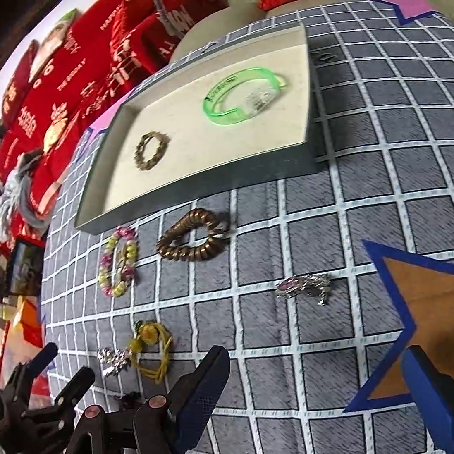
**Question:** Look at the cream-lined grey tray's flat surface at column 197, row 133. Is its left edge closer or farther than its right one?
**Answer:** Farther.

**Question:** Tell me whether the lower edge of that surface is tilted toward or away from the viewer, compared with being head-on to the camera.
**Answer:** Toward the viewer.

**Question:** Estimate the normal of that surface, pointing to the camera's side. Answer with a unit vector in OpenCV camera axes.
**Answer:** (-0.52, -0.33, -0.79)

